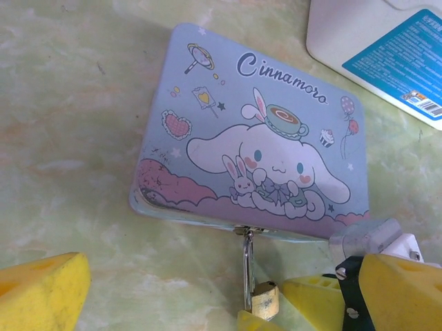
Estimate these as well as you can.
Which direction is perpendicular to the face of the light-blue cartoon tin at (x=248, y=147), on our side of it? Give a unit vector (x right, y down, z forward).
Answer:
[0.40, -0.25, -0.88]
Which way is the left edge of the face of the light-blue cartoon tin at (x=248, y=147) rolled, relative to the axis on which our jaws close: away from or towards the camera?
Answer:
towards the camera
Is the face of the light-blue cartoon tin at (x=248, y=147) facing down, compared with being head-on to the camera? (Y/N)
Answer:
N
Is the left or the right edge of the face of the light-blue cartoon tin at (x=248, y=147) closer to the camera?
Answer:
the left edge
